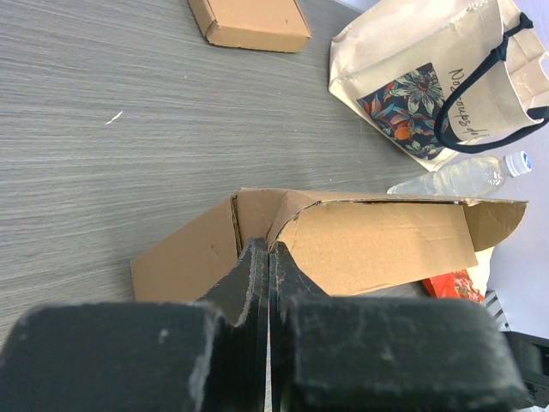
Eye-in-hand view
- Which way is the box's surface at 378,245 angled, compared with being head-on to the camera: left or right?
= right
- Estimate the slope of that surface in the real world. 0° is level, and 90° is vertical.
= 4°
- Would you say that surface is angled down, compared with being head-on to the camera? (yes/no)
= no
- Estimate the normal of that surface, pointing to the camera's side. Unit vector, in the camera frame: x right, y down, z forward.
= [0.58, -0.27, -0.77]
